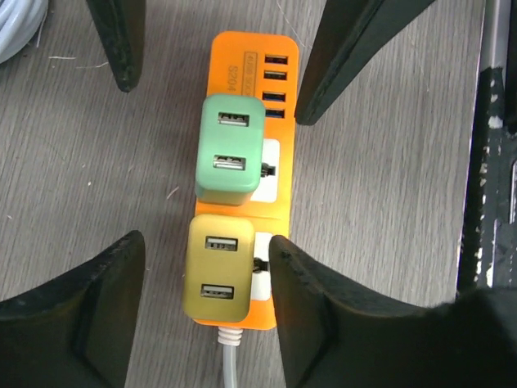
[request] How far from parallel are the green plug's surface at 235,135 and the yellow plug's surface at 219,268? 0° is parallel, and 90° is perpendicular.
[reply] 5°.
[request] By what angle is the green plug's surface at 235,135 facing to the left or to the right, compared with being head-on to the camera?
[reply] Right by 4°.
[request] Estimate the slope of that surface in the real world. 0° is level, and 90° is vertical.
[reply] 5°.
